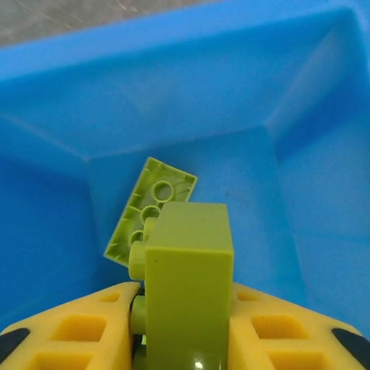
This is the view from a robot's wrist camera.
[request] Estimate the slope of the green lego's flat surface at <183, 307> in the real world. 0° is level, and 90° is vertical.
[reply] 20°.
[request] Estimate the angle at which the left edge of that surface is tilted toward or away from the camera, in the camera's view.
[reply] Away by 7°.
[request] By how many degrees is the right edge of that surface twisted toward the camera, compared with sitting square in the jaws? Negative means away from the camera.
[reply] 6
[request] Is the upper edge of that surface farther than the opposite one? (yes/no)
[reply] No.
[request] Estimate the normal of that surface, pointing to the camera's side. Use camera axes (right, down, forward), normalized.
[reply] x=-0.09, y=0.23, z=-0.97
